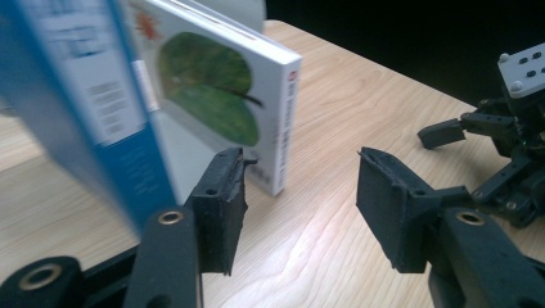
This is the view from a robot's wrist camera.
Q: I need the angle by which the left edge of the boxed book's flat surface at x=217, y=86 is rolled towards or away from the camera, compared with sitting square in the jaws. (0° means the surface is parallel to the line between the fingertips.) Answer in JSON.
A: {"direction": "away", "degrees": 41}
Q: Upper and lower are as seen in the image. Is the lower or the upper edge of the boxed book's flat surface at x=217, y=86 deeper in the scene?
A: Lower
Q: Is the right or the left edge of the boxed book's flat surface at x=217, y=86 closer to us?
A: Right
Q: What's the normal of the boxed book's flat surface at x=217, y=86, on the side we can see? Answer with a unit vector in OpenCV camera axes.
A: (-0.65, 0.52, -0.55)
